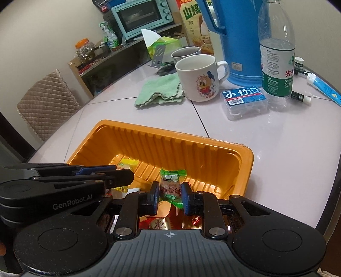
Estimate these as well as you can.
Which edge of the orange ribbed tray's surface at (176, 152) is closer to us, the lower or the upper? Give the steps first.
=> Normal (right, down, forward): x=-0.52, y=0.55, z=-0.66
Result: The upper edge
